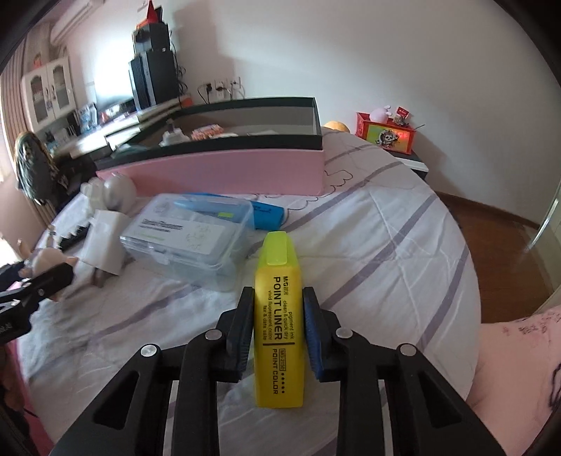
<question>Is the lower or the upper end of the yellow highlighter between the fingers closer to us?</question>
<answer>Lower</answer>
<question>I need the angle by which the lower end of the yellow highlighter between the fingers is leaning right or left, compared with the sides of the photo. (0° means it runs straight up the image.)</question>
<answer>Right by 1 degree</answer>
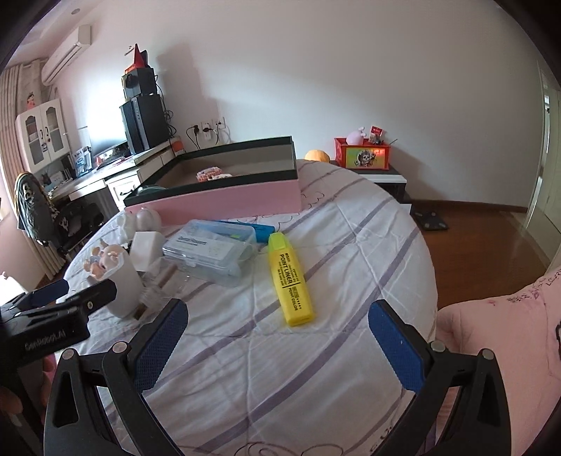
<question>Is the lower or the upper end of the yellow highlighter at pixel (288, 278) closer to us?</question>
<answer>Lower</answer>
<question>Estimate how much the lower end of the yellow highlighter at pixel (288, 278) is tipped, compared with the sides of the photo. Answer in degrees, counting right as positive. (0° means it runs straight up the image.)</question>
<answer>17</answer>
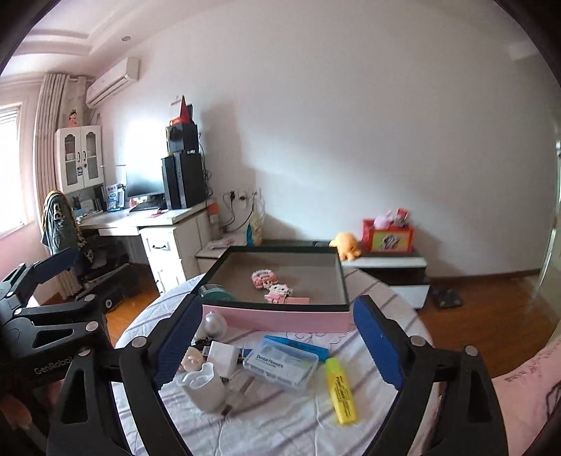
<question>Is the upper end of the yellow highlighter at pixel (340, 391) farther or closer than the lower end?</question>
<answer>Farther</answer>
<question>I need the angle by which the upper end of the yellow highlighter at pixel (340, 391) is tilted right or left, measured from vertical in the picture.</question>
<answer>Left by 16 degrees</answer>
